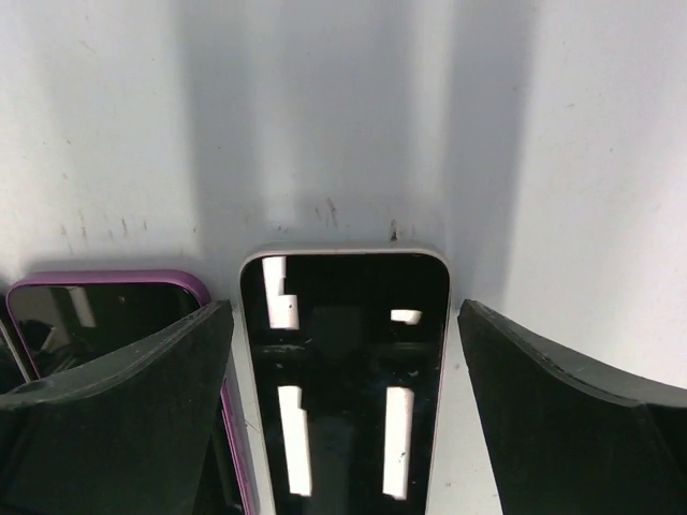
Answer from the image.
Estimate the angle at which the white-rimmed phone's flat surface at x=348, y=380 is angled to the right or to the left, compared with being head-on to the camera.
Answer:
0°
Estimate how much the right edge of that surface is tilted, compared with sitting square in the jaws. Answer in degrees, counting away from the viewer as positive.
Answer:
0
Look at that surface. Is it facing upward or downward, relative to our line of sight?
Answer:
downward
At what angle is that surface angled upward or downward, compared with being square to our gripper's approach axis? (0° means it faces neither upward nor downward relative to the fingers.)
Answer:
upward by 25°
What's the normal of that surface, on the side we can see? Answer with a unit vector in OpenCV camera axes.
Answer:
[-0.01, 0.43, -0.90]
